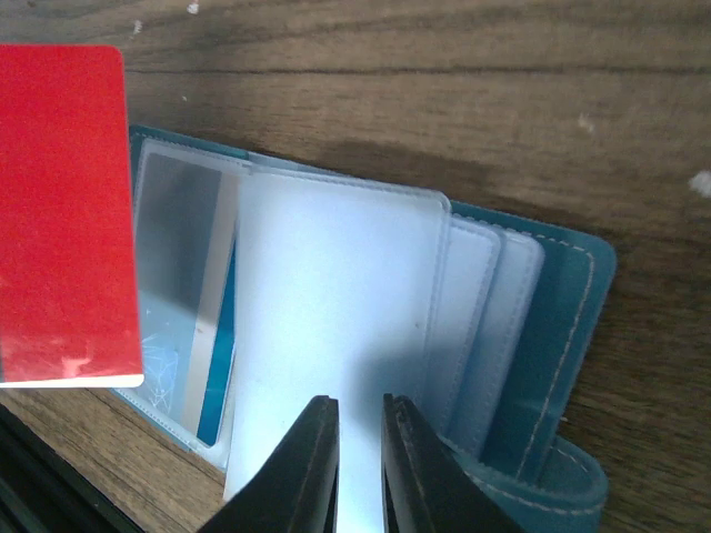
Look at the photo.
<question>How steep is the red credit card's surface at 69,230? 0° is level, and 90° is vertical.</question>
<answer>41°</answer>
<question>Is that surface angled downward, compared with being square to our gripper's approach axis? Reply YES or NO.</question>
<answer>NO</answer>
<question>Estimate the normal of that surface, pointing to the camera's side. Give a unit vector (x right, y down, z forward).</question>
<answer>(0.17, 0.13, -0.98)</answer>
